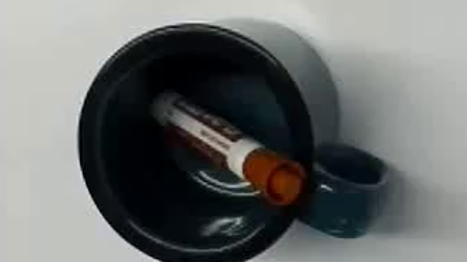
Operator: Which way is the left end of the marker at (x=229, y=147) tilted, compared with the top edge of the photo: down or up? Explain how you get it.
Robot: Ends: left (x=153, y=100); right (x=303, y=193)
Result: Up
